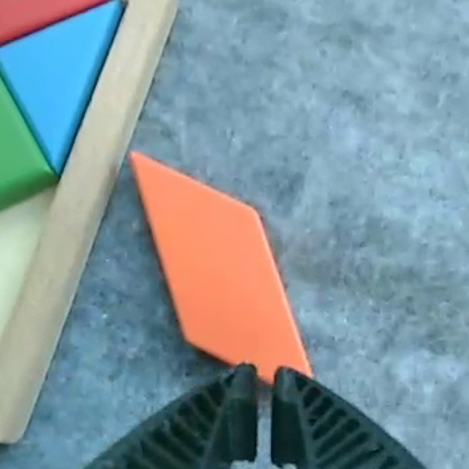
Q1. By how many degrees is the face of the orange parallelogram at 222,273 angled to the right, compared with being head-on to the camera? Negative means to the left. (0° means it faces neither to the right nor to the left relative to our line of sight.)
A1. -1

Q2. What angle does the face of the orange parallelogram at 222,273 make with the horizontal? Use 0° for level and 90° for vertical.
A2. 4°

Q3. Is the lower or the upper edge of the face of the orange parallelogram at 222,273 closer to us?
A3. lower

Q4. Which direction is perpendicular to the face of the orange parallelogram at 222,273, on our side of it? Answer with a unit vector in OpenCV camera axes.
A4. (0.00, -0.21, -0.98)

